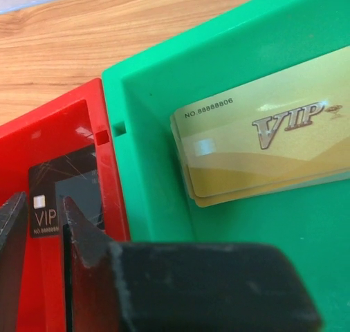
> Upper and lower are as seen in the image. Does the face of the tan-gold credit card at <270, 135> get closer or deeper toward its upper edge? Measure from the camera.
deeper
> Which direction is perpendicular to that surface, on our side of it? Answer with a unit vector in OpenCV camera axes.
[-0.25, -0.19, -0.95]
